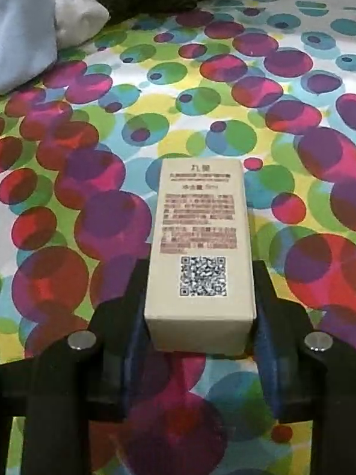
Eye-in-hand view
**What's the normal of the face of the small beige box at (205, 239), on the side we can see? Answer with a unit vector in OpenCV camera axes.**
x=-0.09, y=-0.52, z=-0.85

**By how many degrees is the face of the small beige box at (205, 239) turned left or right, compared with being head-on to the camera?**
Left by 2°.

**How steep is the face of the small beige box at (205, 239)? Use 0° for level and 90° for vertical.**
3°.

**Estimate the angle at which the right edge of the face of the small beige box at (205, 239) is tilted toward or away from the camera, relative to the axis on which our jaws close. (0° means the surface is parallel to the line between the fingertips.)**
Toward by 3°.

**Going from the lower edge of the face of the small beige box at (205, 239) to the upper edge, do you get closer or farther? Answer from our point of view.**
Farther.

